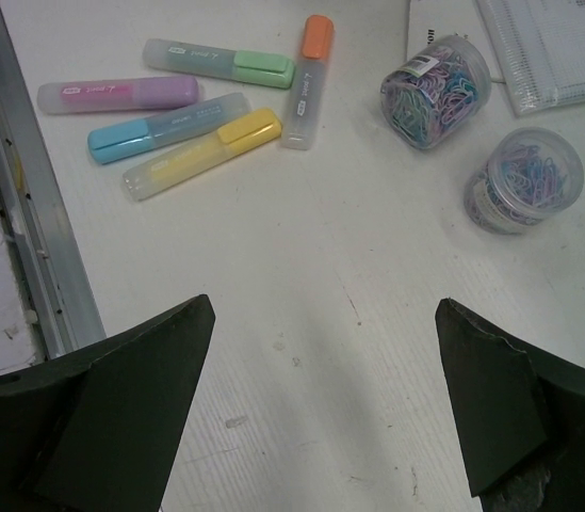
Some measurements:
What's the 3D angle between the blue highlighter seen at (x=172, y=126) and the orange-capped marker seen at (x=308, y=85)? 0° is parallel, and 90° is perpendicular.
59 degrees.
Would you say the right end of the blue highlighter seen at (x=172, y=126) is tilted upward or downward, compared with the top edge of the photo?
Upward.
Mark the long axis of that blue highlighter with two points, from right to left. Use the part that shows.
(x=248, y=103) and (x=90, y=151)
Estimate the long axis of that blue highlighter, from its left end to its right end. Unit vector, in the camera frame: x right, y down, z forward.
x=0.94, y=-0.35, z=0.07
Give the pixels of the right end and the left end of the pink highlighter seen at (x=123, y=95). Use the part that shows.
(x=199, y=91) and (x=36, y=99)
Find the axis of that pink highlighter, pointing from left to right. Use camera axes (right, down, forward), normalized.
x=0.99, y=-0.04, z=-0.11
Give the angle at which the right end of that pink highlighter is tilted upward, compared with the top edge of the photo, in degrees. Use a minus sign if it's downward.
3
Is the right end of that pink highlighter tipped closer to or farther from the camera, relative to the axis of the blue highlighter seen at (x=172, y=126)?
Closer to the camera.
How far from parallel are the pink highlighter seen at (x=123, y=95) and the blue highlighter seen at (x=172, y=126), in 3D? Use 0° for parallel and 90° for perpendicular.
21 degrees.
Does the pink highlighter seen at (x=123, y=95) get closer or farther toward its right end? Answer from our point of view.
Closer.
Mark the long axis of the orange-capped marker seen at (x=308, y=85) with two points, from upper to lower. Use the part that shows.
(x=322, y=16) and (x=295, y=149)
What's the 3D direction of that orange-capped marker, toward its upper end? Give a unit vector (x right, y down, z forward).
x=0.18, y=-0.96, z=0.22
